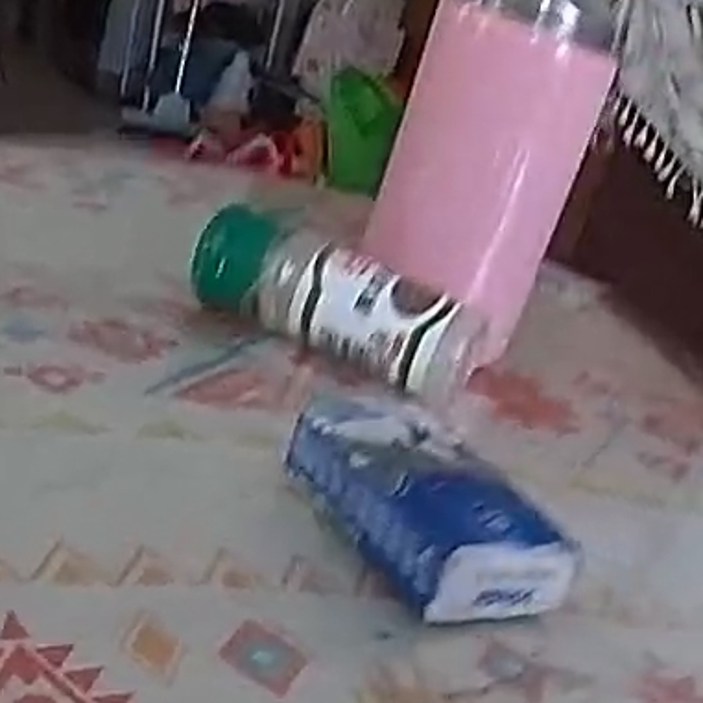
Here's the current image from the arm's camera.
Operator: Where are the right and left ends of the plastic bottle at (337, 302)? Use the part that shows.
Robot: (471, 370) and (199, 241)
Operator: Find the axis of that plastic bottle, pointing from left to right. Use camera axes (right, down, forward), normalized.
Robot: x=0.88, y=0.43, z=-0.21
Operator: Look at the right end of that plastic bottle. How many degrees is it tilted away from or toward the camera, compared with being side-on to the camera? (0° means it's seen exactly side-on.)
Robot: toward by 14 deg
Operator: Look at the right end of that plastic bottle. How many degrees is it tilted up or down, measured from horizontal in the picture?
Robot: down by 25 deg
